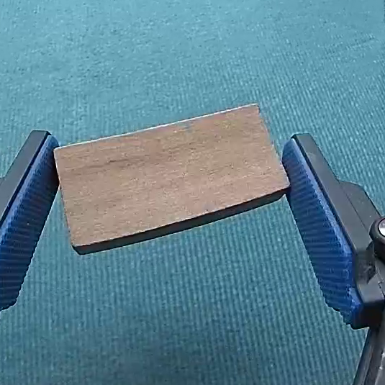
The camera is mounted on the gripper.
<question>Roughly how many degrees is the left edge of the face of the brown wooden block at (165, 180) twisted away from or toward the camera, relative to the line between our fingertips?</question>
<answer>toward the camera by 3°</answer>
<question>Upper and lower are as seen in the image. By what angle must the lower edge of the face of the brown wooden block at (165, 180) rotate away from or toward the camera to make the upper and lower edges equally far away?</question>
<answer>turn it away from the camera by 20°</answer>
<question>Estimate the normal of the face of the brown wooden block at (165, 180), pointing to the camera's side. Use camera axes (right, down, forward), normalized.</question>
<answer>[0.12, -0.32, -0.94]</answer>
